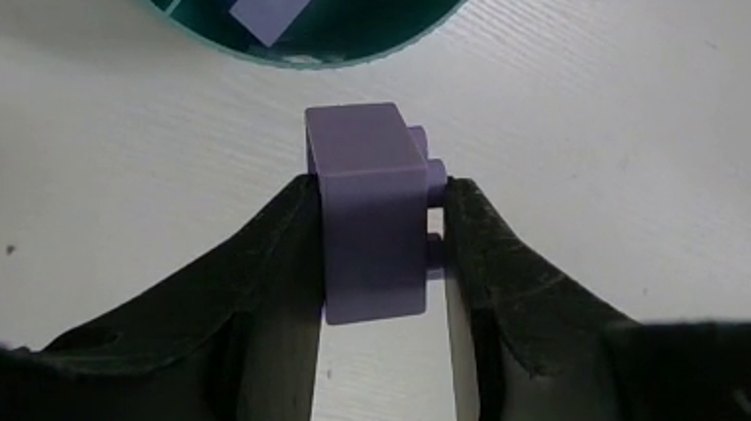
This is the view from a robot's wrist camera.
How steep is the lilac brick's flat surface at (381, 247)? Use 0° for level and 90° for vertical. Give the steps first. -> Normal (right, down, forward): (0.20, 0.40, -0.89)
Up: (0.39, 0.27, -0.88)
Result: 13 deg
